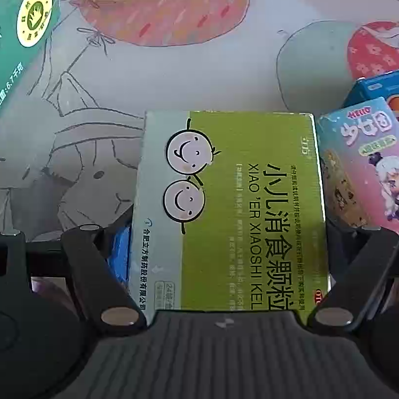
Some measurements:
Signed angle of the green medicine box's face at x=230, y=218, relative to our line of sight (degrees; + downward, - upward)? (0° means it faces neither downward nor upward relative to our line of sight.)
-14
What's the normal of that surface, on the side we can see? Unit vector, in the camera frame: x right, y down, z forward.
(-0.02, -0.30, -0.95)
